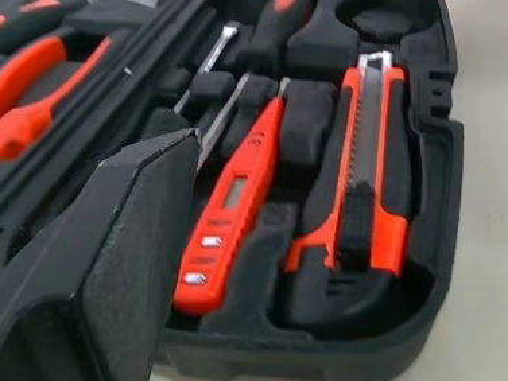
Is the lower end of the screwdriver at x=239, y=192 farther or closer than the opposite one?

closer

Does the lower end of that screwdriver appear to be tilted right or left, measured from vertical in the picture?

left

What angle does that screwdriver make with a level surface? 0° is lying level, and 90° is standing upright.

1°

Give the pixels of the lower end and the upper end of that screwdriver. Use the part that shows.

x=185, y=314 and x=289, y=79

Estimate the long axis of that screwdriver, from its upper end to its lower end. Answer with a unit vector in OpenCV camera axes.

(-0.28, 0.69, -0.67)

